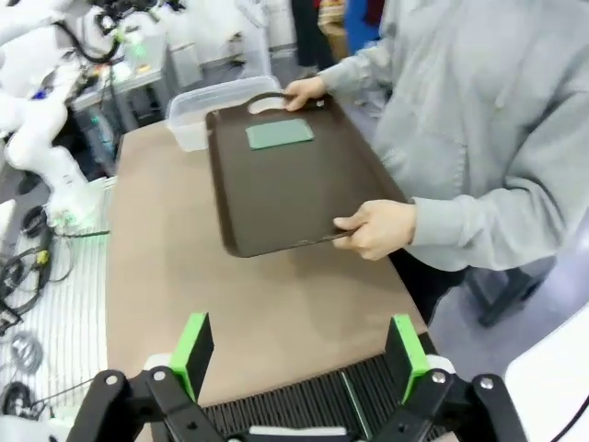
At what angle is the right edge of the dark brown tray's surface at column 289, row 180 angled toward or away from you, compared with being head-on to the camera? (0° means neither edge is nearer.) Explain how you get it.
Normal (right, down, forward): [-0.02, -0.63, -0.78]
Result: 2 degrees toward
